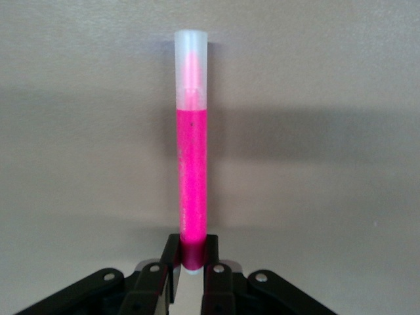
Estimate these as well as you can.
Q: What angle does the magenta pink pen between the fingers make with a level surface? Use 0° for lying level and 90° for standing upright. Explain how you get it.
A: Ends: upper (x=191, y=30); lower (x=193, y=271)
Axis, lower to upper (right, down, forward): [0.01, -0.95, -0.30]
Up: [-0.03, 0.32, -0.95]
Result: 1 degree.
